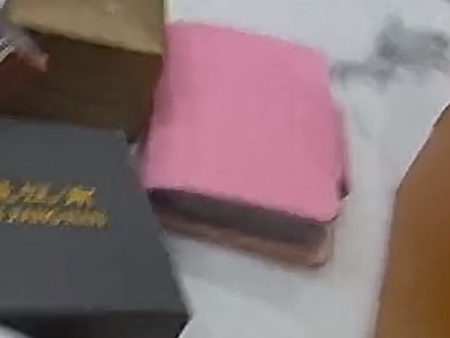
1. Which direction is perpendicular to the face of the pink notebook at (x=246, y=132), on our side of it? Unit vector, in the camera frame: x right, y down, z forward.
[0.26, -0.69, -0.68]
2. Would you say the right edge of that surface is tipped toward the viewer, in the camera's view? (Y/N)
N
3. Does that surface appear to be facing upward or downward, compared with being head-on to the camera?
up
